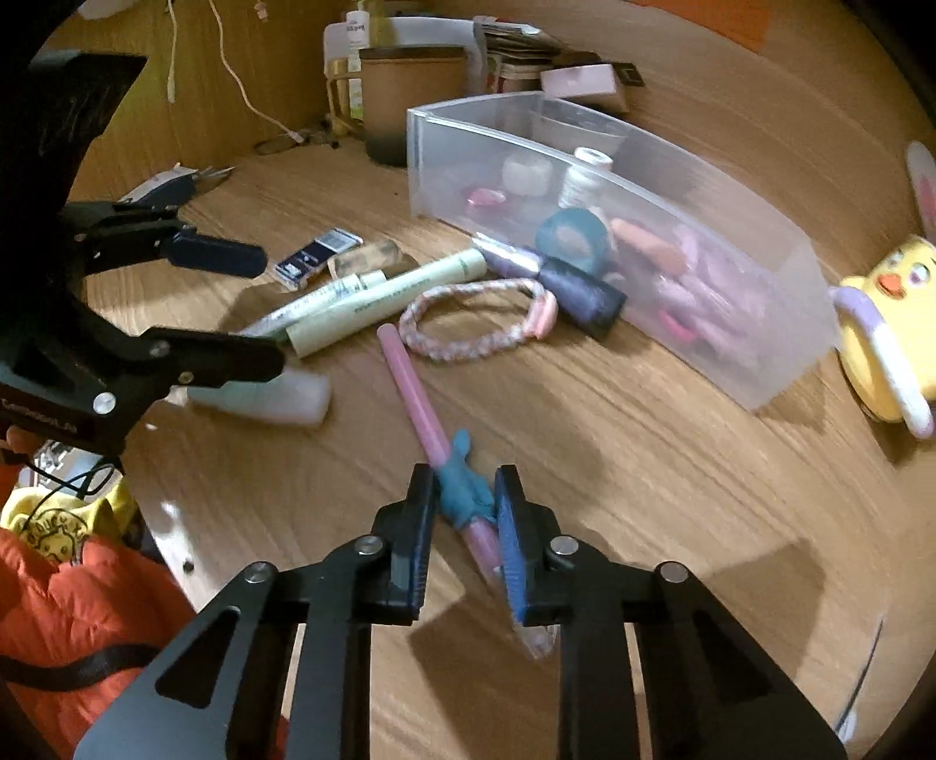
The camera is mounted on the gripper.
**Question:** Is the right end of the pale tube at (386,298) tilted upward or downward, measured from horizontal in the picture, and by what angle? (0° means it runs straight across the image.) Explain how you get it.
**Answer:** Ends: right (483,256); left (292,346)
Result: 25 deg up

